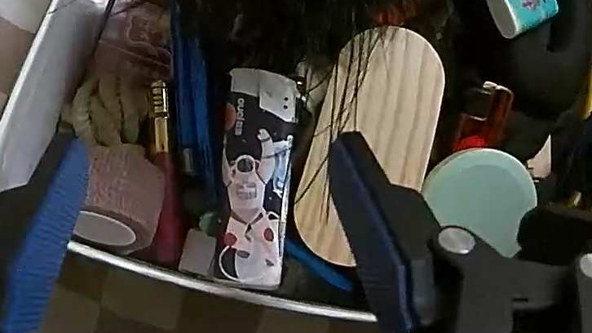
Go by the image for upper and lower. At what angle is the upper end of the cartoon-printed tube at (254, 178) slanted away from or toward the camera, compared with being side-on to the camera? Toward the camera by 6 deg
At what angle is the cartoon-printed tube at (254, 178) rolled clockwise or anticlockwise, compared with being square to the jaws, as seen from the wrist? Clockwise by 6 deg
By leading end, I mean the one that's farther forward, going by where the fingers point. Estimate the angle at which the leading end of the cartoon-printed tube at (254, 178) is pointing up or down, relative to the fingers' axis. Up by 63 deg
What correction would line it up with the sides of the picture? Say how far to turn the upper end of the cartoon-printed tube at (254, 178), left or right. Turn it left by 6 deg
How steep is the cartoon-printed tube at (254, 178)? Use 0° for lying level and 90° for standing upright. 13 deg
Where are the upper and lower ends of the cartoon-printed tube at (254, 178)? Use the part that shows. (263, 69) and (242, 287)
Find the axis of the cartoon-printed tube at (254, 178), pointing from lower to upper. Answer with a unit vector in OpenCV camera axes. (0.08, -0.99, -0.07)
